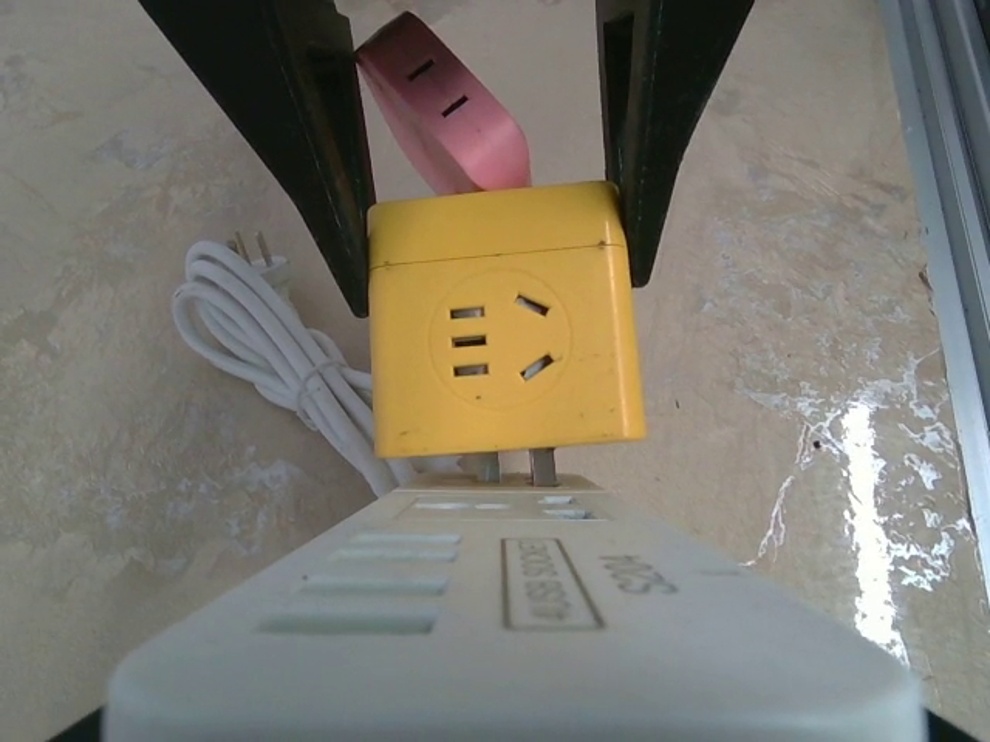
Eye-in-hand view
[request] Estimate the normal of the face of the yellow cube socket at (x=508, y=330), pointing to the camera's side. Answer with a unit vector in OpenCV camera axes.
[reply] x=-0.09, y=-0.14, z=-0.99
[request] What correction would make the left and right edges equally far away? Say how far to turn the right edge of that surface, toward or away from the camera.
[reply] Turn it away from the camera by 4 degrees.
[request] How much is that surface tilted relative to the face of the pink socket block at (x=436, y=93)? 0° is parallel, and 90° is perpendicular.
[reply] 2 degrees.
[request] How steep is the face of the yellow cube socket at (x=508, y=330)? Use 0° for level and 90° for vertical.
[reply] 22 degrees.
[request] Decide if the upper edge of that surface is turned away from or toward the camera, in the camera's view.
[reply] Away.
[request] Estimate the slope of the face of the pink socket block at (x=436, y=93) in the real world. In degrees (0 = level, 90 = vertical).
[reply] 21 degrees.
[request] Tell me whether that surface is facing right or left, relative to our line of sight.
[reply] Left.
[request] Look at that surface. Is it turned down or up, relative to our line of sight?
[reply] Up.
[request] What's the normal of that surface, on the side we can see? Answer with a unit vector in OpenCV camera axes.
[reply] x=-0.12, y=-0.15, z=-0.98
